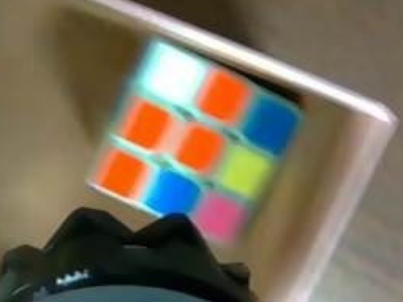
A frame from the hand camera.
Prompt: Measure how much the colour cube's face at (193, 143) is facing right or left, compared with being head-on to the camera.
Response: Right by 7°.

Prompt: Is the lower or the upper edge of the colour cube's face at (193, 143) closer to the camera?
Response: Upper.

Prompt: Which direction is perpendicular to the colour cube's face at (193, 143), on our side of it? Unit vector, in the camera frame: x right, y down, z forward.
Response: (0.13, 0.23, -0.96)

